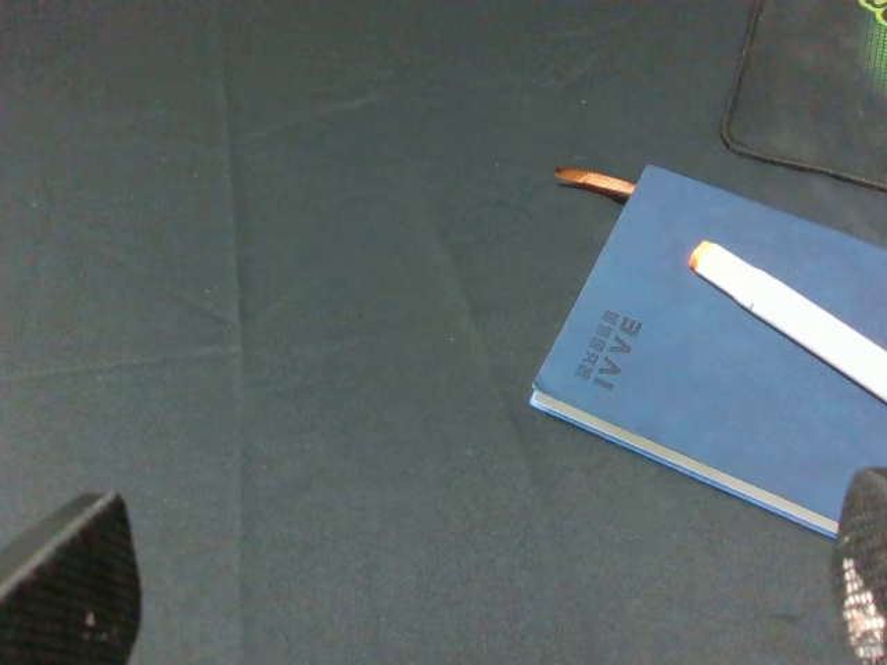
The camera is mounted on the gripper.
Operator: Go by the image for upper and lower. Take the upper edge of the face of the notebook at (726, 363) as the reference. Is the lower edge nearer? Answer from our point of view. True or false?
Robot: true
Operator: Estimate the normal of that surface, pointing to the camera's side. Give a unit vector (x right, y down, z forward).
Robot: [0.00, -0.52, -0.85]
